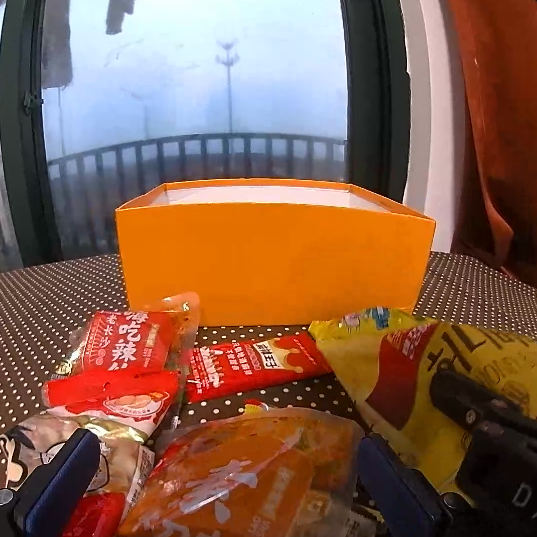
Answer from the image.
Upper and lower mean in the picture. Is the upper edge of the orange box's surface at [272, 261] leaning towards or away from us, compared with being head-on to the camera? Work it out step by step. Normal (right, down, forward): (0.11, 0.40, -0.91)
Result: towards us
